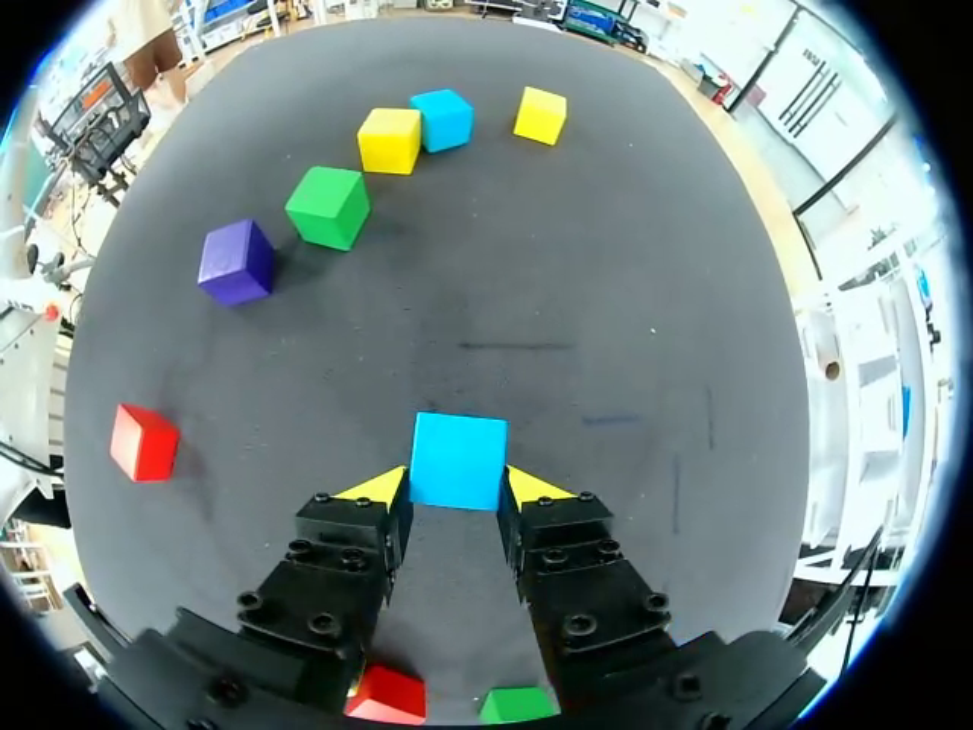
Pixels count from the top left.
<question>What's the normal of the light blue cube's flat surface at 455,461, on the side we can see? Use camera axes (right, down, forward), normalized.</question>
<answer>x=0.09, y=-0.27, z=-0.96</answer>
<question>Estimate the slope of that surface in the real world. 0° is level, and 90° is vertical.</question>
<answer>5°</answer>
